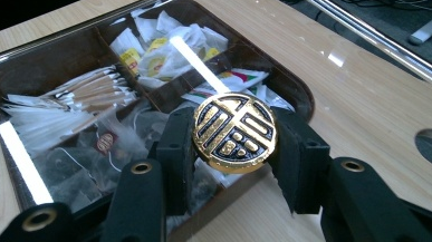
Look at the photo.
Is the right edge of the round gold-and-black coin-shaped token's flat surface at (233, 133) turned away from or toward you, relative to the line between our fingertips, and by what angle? 4° toward me
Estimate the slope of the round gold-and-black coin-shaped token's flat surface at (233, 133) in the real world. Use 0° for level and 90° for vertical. 3°
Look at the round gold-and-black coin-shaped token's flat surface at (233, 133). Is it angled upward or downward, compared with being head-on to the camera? Upward
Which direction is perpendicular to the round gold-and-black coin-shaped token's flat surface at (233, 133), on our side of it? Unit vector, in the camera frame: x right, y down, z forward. x=-0.04, y=-0.50, z=-0.87
